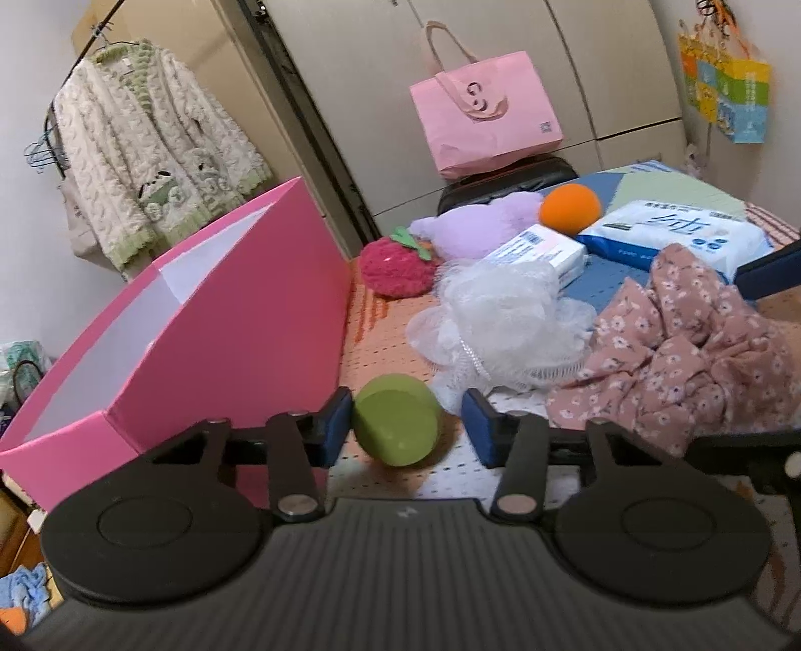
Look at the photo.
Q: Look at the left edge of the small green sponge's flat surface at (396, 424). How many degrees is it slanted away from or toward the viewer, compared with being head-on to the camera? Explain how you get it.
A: Normal (right, down, forward): (-0.05, 0.17, -0.98)
Result: 4 degrees away
